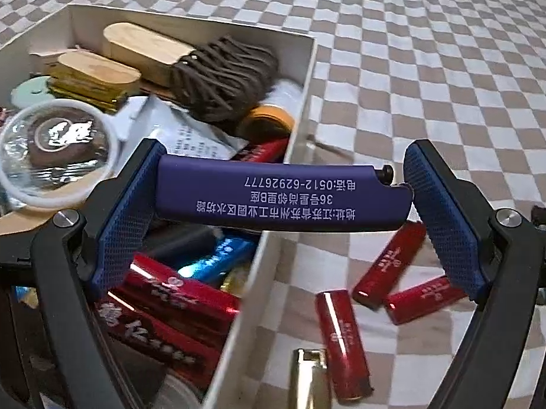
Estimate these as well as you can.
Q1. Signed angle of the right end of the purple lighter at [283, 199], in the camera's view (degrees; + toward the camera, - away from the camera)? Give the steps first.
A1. Ends: right [411, 199]; left [156, 185]
Axis, left to right (right, down, forward): x=1.00, y=0.06, z=-0.02
Result: 0

